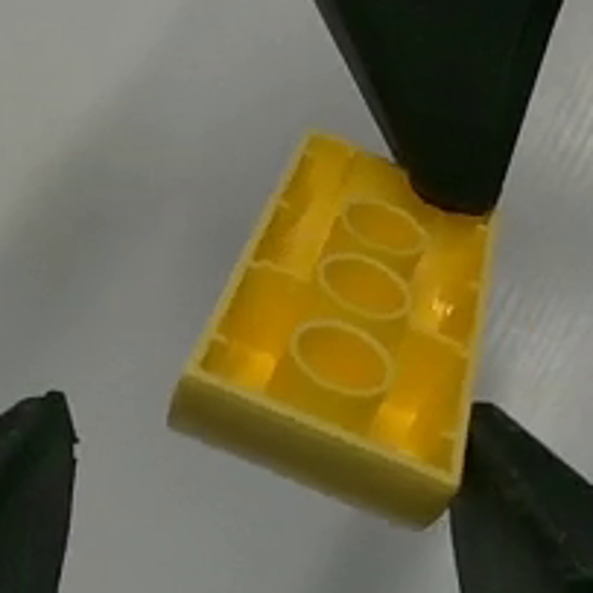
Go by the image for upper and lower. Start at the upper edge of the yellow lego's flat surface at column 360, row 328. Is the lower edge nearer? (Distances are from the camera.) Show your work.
Normal (right, down, forward): x=0.16, y=-0.73, z=-0.67
Result: yes

